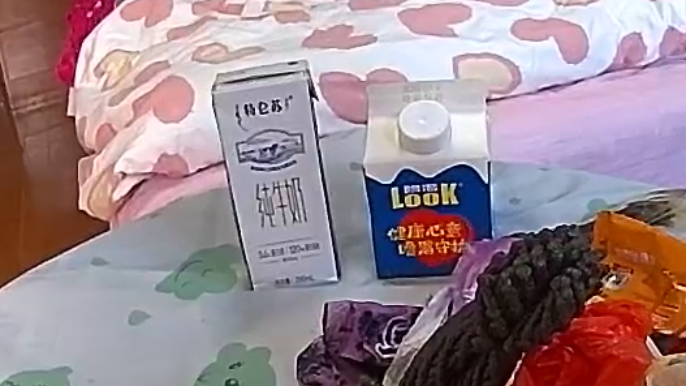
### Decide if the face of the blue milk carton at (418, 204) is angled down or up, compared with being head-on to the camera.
Down

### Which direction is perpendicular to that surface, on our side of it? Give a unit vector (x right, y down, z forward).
x=-0.11, y=0.40, z=-0.91

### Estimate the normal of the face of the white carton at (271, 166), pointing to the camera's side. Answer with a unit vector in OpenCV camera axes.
x=0.05, y=0.41, z=-0.91

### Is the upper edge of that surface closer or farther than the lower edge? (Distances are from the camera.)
Closer

